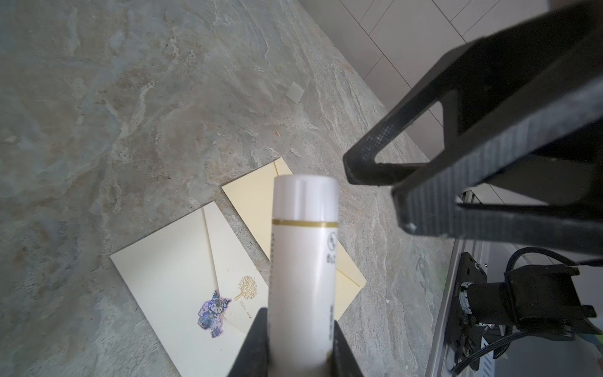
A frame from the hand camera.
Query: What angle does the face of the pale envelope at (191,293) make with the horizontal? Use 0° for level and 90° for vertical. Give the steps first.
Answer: Normal (right, down, forward): x=0.48, y=-0.41, z=-0.77
Up: x=0.47, y=-0.41, z=-0.78
Result: 1 degree.
